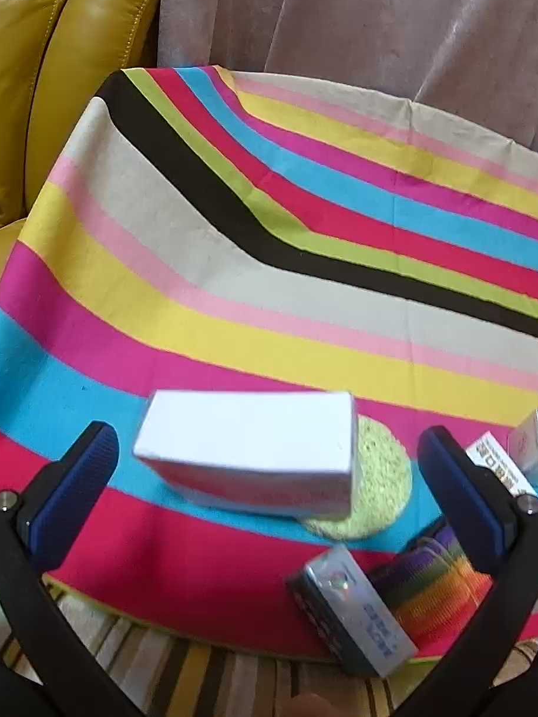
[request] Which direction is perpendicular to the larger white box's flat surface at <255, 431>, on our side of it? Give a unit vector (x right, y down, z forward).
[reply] (-0.20, -0.61, -0.76)
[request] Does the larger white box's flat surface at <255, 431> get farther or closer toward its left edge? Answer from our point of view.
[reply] farther
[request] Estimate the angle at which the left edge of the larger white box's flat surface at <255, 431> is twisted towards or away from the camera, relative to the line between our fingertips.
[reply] 12 degrees away
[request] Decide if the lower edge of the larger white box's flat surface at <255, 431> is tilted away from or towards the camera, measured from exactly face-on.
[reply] towards
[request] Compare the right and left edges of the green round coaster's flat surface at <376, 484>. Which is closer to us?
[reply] left
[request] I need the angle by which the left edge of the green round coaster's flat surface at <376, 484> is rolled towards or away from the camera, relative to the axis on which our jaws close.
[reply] 8 degrees towards
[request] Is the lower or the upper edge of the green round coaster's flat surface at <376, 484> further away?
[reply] upper
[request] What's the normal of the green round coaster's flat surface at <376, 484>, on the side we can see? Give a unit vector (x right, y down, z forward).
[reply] (0.14, -0.63, -0.77)
